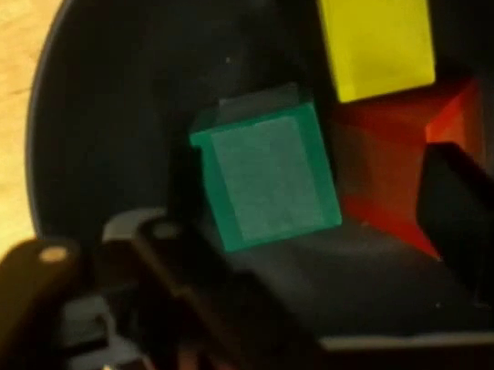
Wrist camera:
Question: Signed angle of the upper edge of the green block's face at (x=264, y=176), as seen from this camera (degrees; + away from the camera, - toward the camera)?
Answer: -19

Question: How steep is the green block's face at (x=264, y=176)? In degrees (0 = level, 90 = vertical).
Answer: 4°

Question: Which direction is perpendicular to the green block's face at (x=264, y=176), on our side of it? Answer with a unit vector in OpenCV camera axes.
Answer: [-0.04, 0.33, -0.94]

